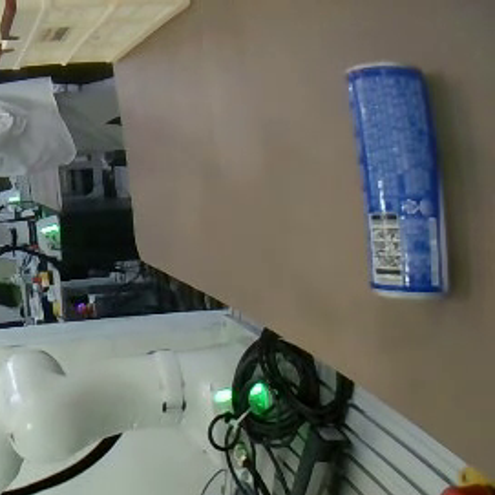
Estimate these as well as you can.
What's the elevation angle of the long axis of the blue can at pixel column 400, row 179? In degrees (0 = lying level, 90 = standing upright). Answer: 0°
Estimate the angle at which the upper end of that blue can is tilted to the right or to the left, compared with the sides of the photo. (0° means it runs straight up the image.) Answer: to the left by 5°
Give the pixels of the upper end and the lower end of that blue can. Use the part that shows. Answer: column 384, row 64 and column 406, row 295
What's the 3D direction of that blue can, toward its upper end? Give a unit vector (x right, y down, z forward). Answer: x=-0.05, y=-1.00, z=-0.06
